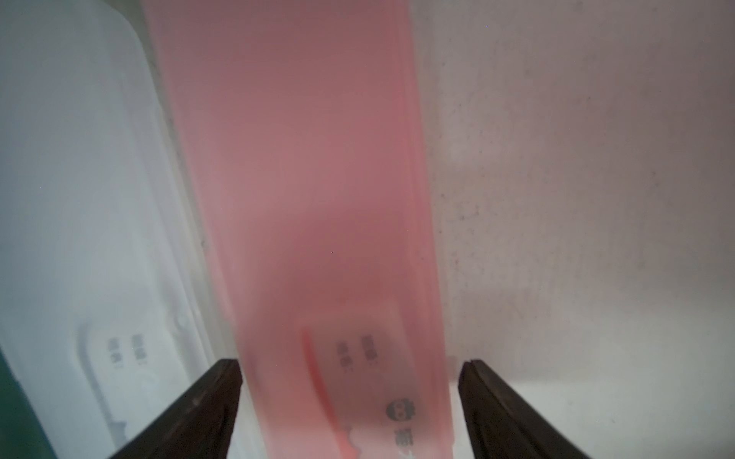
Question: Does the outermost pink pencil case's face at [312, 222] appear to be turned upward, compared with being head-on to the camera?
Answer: no

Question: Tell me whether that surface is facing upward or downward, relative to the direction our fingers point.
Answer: upward

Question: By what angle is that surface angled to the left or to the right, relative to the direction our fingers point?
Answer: 0°

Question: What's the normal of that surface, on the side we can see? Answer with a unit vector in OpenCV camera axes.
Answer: (0.03, 0.20, -0.98)

